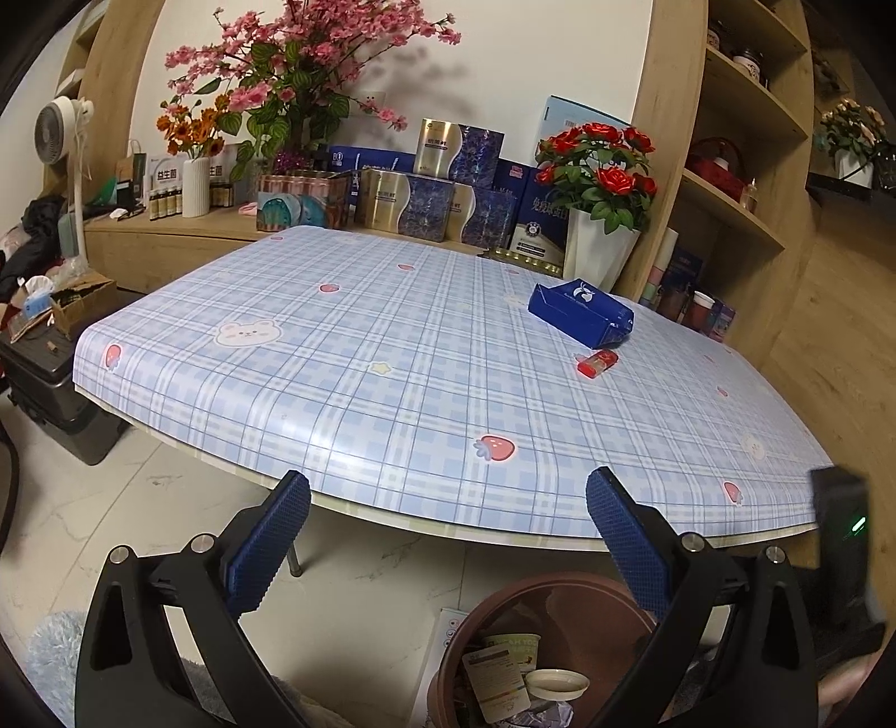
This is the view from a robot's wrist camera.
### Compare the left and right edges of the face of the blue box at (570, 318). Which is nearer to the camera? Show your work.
Normal (right, down, forward): [-0.63, 0.10, -0.77]
Result: right

